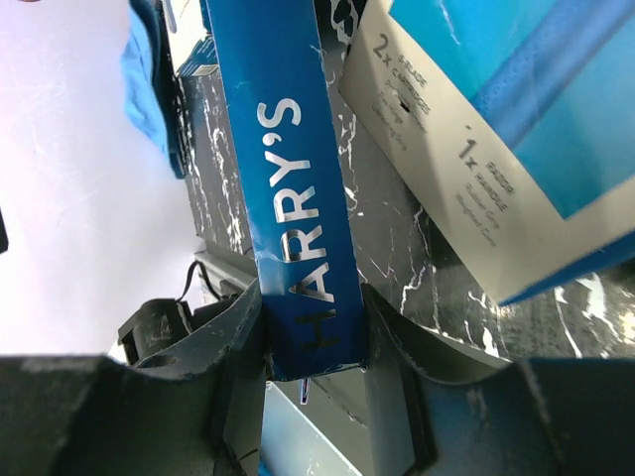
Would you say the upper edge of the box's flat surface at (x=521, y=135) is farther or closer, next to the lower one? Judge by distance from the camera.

closer

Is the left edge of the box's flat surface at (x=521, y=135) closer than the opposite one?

no

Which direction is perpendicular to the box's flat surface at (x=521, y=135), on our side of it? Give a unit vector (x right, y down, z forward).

[-0.85, 0.28, -0.45]

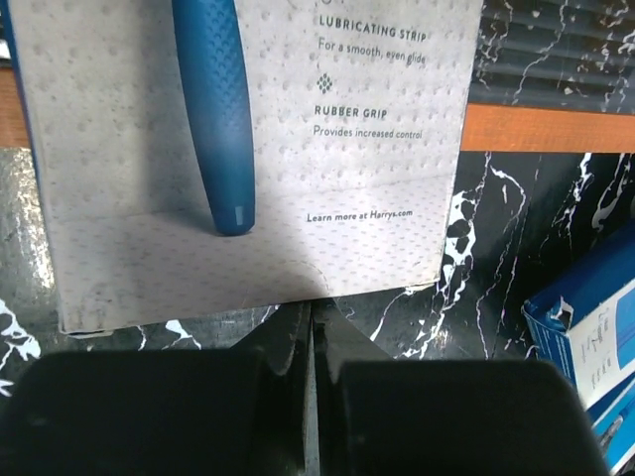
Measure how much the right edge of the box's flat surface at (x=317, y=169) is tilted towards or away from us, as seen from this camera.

away by 23°

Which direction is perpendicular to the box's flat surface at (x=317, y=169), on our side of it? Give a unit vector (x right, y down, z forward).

[0.38, 0.27, -0.88]

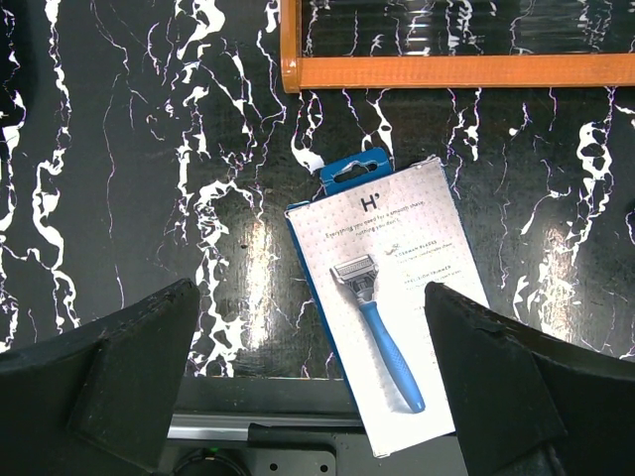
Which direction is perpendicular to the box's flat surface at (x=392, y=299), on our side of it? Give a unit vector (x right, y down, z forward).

[-0.06, 0.02, -1.00]

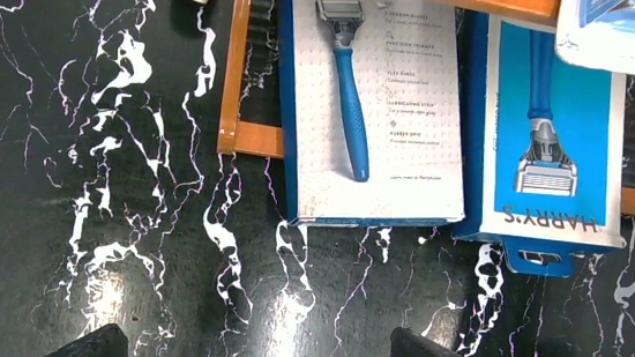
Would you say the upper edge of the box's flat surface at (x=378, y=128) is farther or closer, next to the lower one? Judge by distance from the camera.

farther

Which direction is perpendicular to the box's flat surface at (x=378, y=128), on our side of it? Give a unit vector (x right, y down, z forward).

[0.23, -0.23, -0.95]

